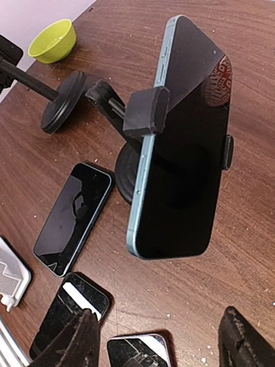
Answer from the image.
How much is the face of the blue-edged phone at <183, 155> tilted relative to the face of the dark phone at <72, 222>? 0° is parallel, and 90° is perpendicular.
70 degrees
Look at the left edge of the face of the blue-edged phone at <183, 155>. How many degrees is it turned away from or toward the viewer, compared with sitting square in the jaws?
toward the viewer by 46 degrees
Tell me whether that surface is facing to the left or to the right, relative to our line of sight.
to the right
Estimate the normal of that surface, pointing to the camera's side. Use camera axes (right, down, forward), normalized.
(0.66, 0.09, -0.74)
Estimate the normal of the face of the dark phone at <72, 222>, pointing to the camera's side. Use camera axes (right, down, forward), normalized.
(-0.41, -0.32, -0.85)
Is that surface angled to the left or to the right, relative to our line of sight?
to the left
